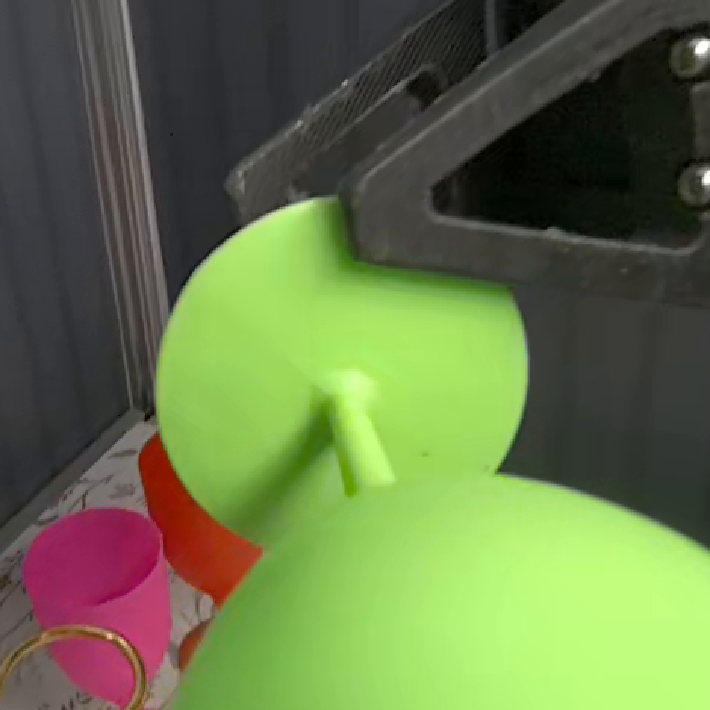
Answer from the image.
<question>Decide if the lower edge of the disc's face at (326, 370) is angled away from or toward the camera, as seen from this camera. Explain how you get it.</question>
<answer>Normal (right, down, forward): (0.16, 0.27, -0.95)
Result: away</answer>
